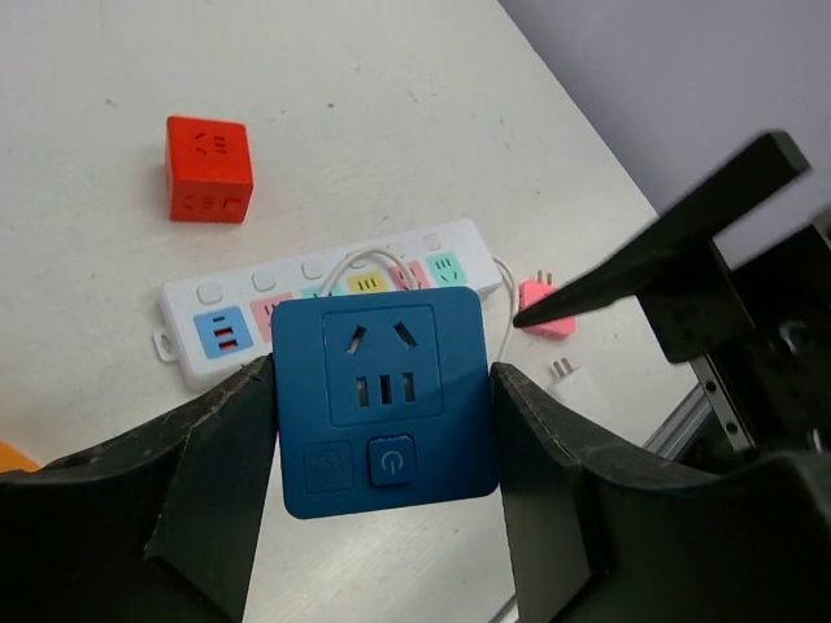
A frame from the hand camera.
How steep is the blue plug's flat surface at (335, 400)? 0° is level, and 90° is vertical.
24 deg
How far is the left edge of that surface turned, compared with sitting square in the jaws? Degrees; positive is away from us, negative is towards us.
-5
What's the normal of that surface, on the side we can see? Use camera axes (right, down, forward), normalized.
(0.10, -0.20, -0.97)
